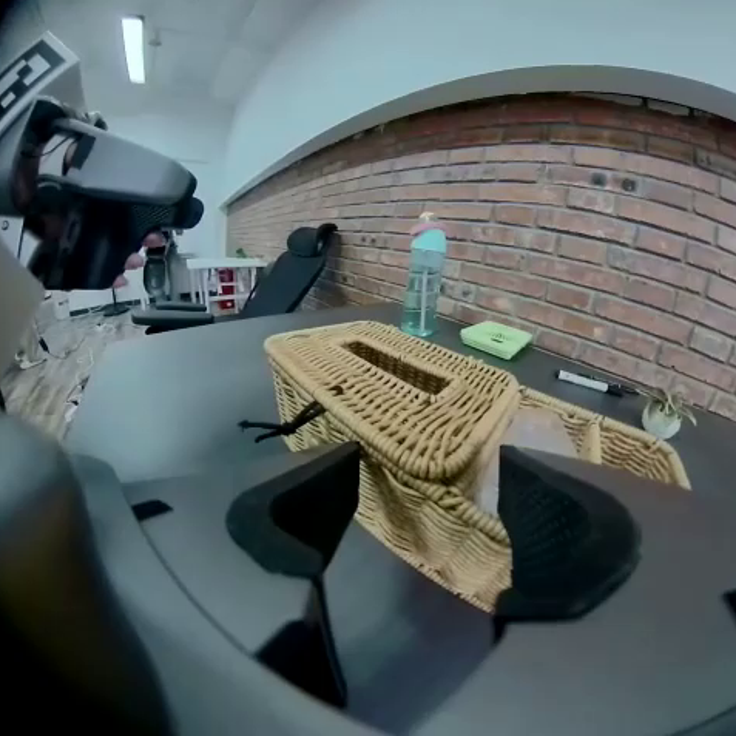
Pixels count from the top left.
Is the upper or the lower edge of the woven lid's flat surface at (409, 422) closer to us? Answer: Lower.
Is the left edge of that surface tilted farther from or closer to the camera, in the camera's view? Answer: Closer.
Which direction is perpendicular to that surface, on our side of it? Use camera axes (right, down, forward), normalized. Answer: (0.10, -0.84, -0.53)
